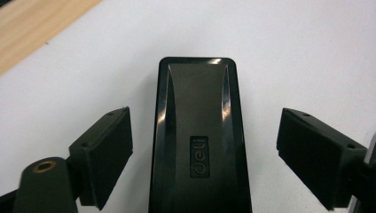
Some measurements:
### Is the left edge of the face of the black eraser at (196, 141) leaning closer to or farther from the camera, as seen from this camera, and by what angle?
closer by 3 degrees

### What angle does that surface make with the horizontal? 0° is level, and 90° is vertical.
1 degree

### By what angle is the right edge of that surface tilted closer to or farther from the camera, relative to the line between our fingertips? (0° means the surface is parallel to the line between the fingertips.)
0 degrees

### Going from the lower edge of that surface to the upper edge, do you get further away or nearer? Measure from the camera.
further away

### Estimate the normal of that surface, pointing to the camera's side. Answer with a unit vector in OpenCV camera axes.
x=0.00, y=-0.38, z=-0.92

